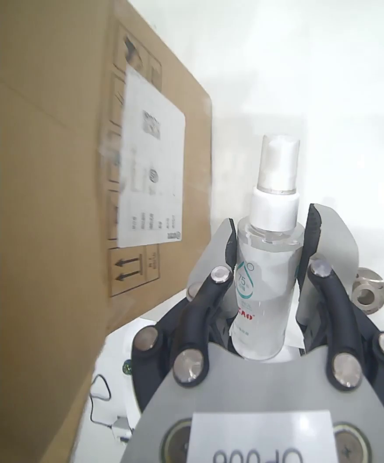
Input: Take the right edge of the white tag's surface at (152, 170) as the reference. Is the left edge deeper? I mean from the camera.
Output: no
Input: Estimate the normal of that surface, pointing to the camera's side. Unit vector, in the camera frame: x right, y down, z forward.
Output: (0.86, 0.03, -0.50)
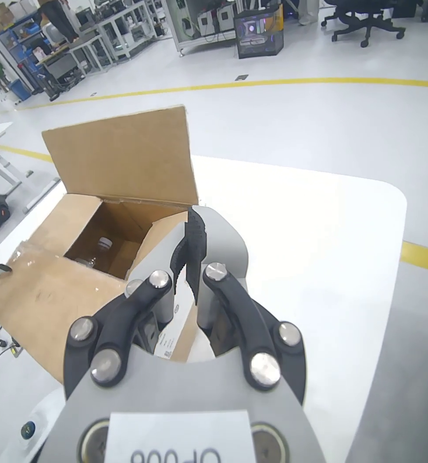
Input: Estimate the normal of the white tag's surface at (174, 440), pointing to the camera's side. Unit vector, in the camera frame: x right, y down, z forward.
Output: (0.09, -0.74, -0.67)
